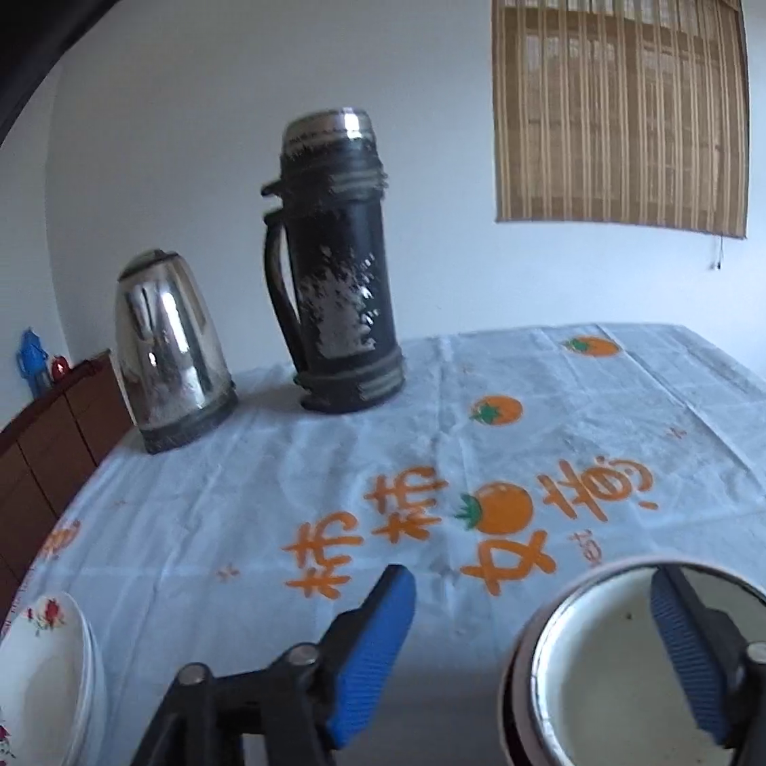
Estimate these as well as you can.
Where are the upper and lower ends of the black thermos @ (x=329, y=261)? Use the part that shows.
(x=322, y=110) and (x=355, y=412)
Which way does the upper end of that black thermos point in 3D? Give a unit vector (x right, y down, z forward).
(-0.17, -0.91, -0.37)
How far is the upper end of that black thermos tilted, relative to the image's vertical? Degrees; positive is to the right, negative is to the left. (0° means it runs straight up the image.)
-6
